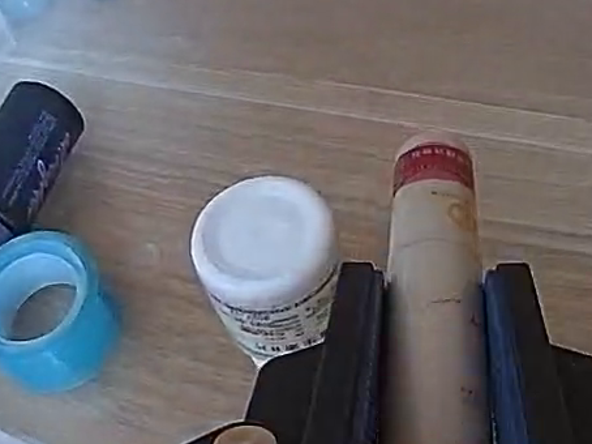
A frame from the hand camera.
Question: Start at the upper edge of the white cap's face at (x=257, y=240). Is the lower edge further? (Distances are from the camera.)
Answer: Nope.

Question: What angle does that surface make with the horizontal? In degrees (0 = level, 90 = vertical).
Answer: 5 deg.

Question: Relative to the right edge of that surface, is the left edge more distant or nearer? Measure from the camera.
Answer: More distant.

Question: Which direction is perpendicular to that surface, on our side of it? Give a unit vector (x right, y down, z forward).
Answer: x=-0.23, y=-0.52, z=-0.82

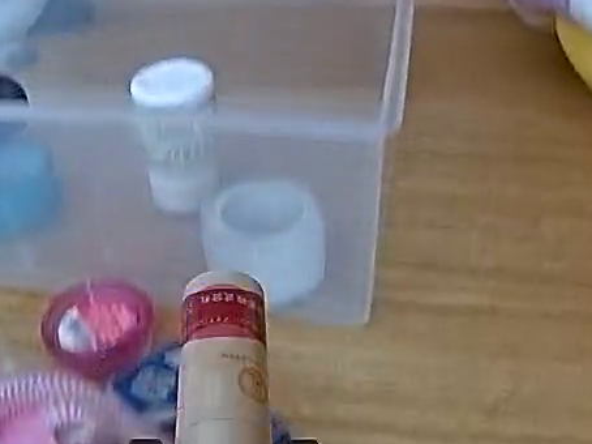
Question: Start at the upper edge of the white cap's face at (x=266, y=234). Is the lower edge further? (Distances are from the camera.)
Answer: Yep.

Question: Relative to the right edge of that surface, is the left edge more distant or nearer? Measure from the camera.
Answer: More distant.

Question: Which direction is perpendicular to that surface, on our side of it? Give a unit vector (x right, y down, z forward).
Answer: x=-0.17, y=0.63, z=-0.76

